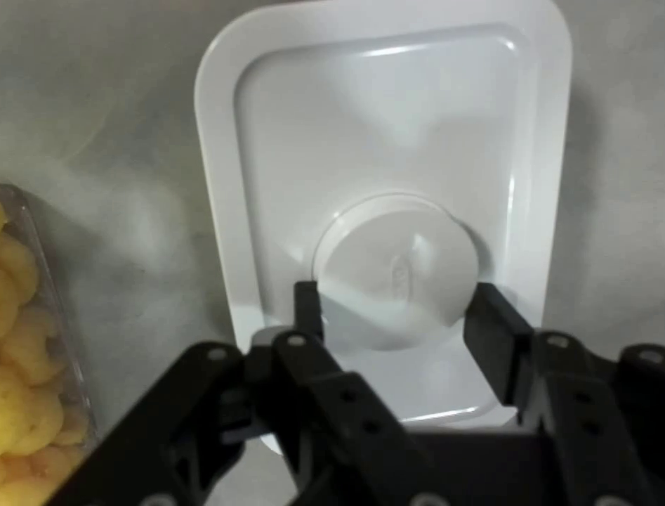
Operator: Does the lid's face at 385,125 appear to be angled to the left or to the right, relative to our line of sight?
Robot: right
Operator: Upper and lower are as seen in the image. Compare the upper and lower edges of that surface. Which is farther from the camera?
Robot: lower
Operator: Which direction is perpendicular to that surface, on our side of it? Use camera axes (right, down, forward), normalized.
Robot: x=0.13, y=0.40, z=-0.90
